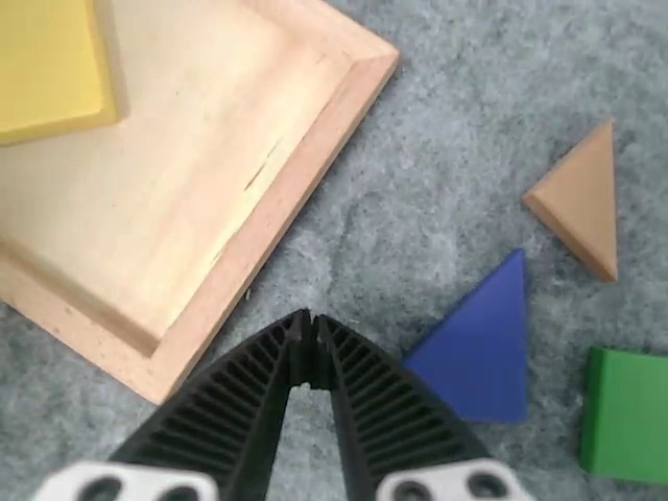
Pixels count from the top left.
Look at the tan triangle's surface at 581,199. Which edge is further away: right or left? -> the right edge
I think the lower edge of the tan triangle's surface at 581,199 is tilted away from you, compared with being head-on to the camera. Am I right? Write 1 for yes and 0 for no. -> 0
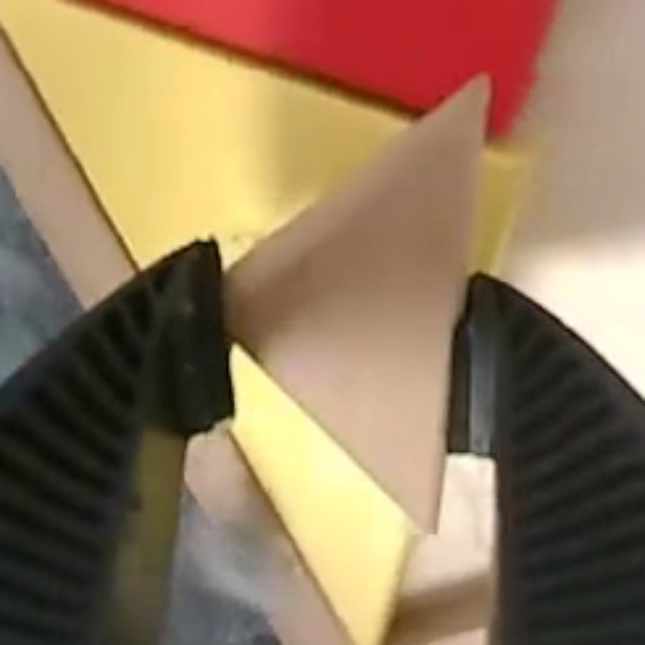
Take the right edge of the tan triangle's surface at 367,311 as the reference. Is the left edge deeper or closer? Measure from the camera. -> deeper
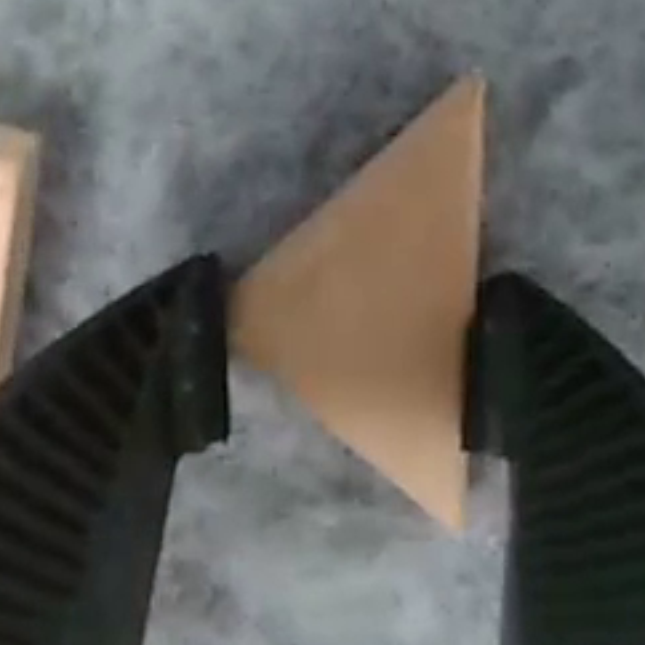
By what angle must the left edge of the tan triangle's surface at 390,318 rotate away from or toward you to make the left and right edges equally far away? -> turn it away from me by 3 degrees
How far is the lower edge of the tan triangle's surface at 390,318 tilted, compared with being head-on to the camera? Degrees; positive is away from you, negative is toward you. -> 23
